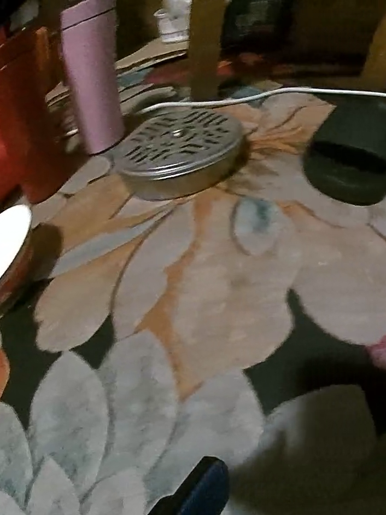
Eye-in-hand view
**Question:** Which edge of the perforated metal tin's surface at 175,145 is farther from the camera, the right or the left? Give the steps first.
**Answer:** Normal (right, down, forward): (-0.18, -0.65, -0.74)
Result: Left

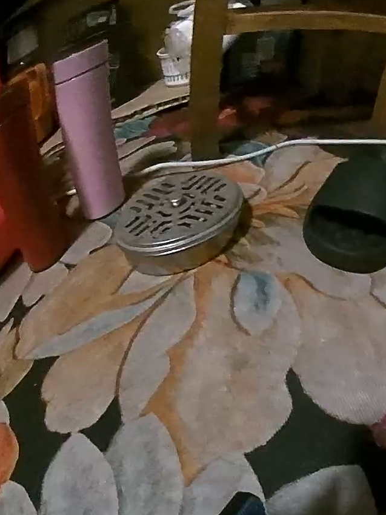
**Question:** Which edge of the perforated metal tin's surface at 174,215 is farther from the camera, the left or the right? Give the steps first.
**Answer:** Normal (right, down, forward): (-0.21, -0.75, -0.63)
Result: Left

